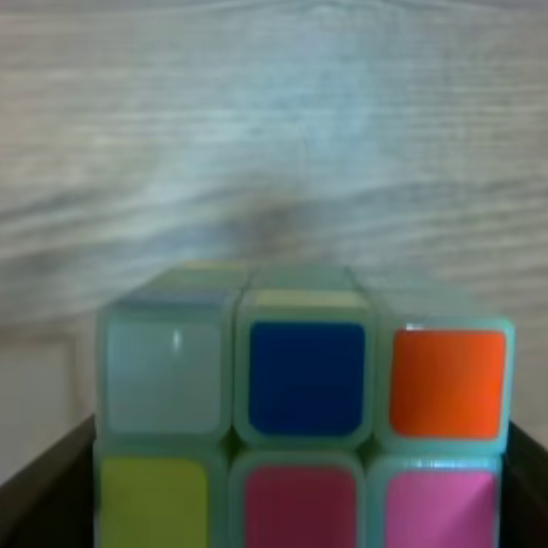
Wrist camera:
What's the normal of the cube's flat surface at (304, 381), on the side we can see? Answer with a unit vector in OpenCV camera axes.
x=-0.01, y=0.11, z=-0.99
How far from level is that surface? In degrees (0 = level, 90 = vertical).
1 deg.
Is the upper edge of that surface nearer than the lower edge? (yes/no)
Yes.
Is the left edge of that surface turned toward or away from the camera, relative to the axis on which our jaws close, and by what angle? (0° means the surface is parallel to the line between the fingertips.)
Toward by 2 deg.
